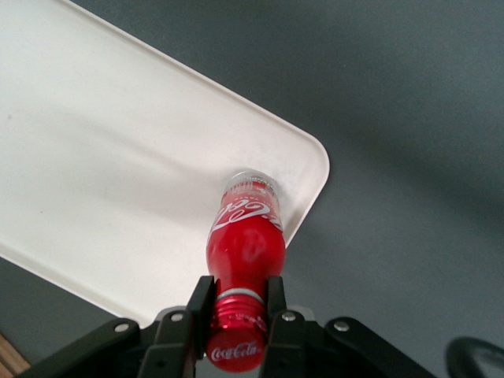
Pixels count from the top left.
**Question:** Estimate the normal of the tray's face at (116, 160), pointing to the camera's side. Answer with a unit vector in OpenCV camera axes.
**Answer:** (-0.05, 0.17, -0.98)

